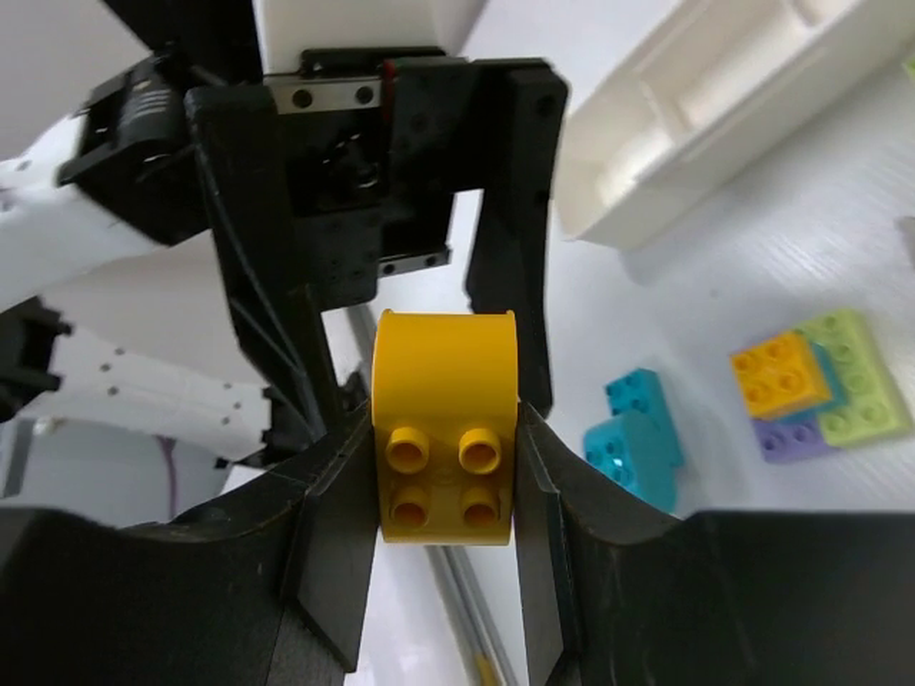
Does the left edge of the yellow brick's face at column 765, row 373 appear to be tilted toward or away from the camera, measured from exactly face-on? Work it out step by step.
Normal (right, down, forward): x=-0.76, y=-0.23, z=-0.60
Result: Away
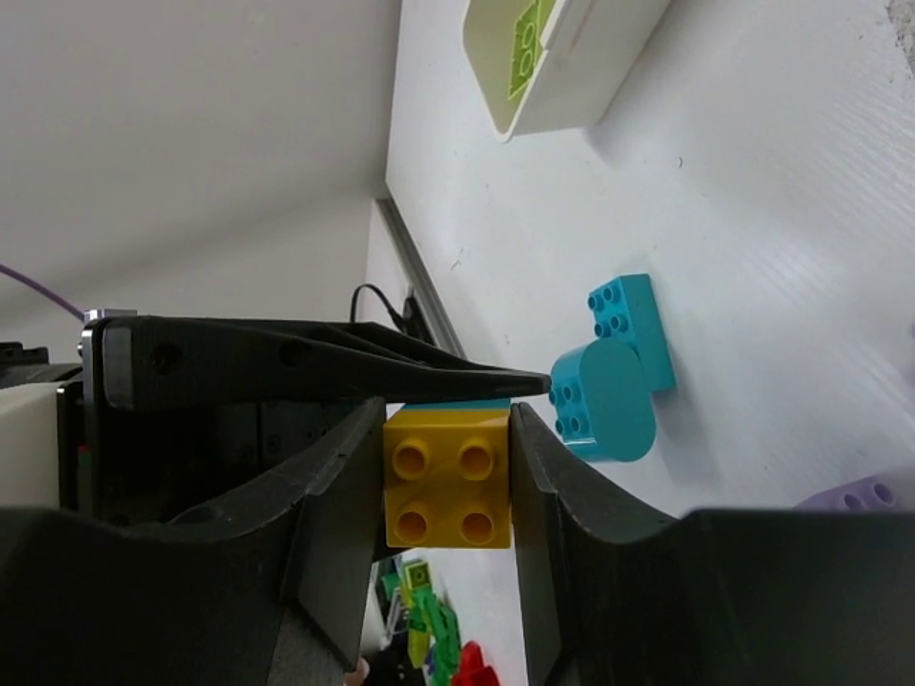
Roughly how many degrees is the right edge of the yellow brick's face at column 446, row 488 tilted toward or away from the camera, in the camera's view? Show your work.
Normal (right, down, forward): x=-0.12, y=0.15, z=-0.98
Result: Toward by 9 degrees
